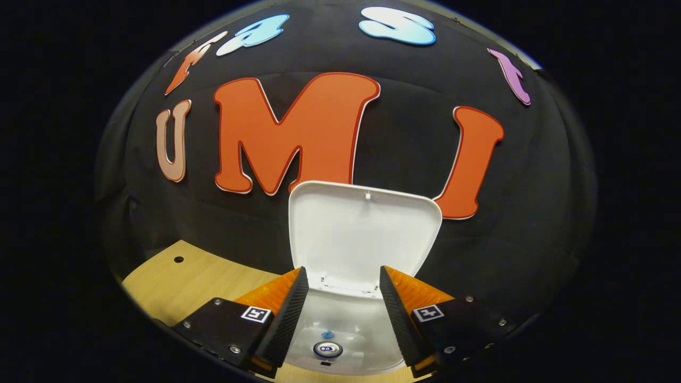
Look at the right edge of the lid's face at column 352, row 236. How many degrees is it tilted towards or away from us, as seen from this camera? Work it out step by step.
Normal (right, down, forward): [-0.21, 0.29, -0.93]
Result: 10° towards
